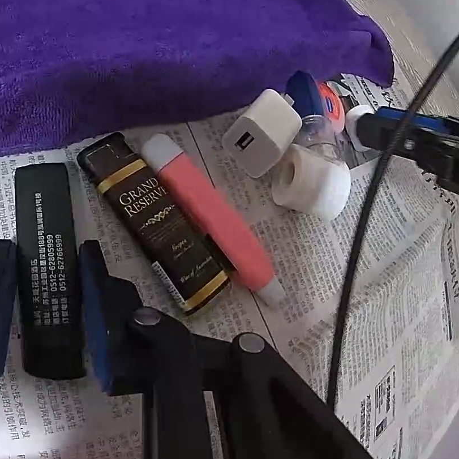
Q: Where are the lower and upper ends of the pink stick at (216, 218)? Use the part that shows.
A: (277, 302) and (148, 137)
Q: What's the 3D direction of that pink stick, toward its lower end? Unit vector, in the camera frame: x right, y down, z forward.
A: (0.63, 0.77, 0.09)
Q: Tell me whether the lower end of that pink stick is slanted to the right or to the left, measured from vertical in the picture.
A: Right.
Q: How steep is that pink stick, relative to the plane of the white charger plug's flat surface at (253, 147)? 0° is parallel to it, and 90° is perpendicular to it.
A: 2 deg.
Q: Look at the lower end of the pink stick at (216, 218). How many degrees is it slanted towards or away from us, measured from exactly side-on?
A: 2 deg away.
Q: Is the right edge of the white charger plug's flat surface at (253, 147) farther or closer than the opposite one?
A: Closer.
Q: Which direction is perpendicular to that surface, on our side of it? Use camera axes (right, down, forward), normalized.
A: (-0.56, 0.58, -0.59)
